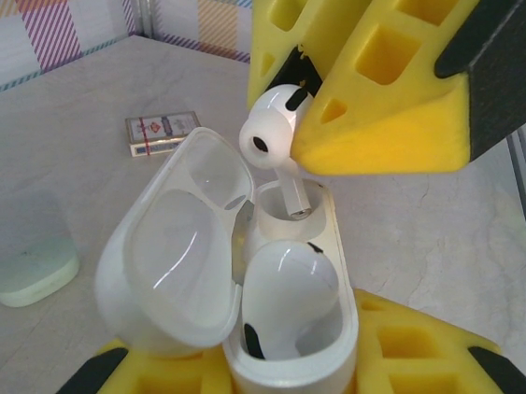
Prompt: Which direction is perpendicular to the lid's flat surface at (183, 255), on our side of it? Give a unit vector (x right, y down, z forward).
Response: x=0.69, y=-0.62, z=-0.37

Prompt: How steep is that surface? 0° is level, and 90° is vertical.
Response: 42 deg.

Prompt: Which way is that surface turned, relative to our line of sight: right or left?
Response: Right.

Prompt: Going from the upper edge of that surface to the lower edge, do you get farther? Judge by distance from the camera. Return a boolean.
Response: False

